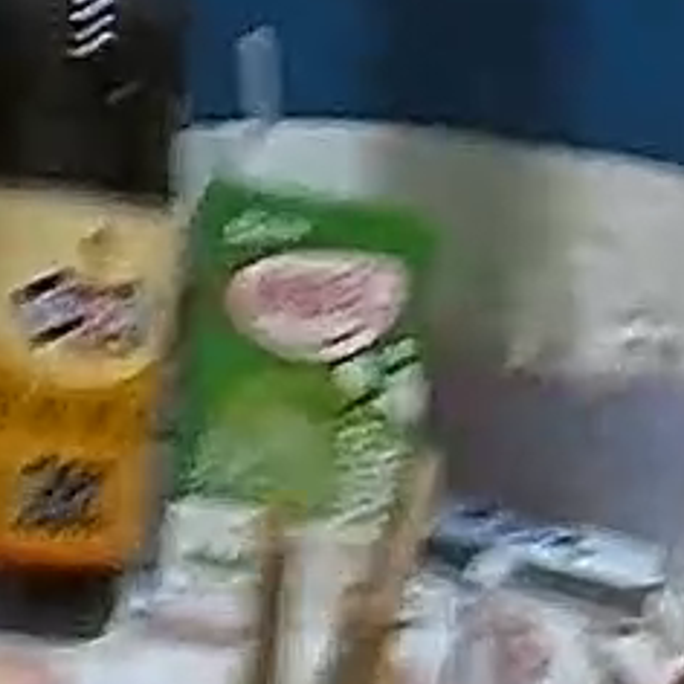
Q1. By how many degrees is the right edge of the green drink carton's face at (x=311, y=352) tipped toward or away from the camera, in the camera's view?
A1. Away by 5 degrees.

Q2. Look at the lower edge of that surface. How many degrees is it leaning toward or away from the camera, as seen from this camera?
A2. Away by 5 degrees.

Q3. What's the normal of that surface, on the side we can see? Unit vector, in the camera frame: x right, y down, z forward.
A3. [0.11, 0.08, -0.99]

